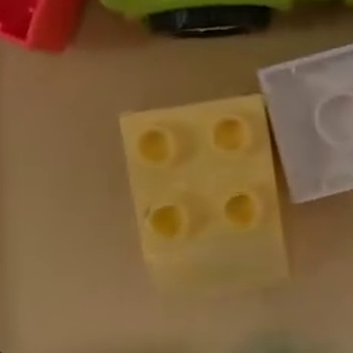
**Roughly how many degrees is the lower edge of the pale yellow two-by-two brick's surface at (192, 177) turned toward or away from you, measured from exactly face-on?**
3 deg away

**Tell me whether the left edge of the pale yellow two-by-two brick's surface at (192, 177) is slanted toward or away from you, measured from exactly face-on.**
Away

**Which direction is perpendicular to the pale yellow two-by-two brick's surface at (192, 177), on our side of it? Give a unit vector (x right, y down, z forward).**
x=-0.19, y=0.05, z=-0.98

